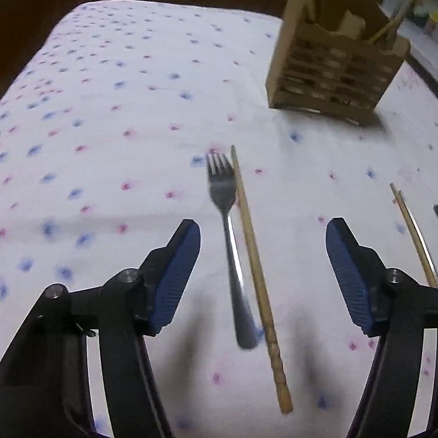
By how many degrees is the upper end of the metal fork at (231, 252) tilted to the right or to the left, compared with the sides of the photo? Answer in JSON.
{"direction": "left", "degrees": 9}

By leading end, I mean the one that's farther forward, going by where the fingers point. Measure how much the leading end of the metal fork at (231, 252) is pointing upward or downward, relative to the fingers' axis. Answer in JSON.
{"direction": "up", "degrees": 35}

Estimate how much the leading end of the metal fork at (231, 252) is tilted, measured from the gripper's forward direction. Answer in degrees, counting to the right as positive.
-13

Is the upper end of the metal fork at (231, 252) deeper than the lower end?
yes

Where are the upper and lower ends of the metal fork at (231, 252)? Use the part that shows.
(218, 152) and (248, 349)

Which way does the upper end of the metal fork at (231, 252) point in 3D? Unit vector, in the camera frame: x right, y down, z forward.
x=-0.10, y=-0.89, z=0.45

